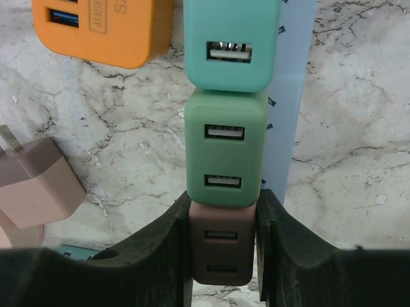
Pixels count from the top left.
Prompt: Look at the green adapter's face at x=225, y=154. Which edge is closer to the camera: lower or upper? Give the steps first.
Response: Normal (right, down, forward): x=-0.16, y=0.50, z=-0.85
Result: Upper.

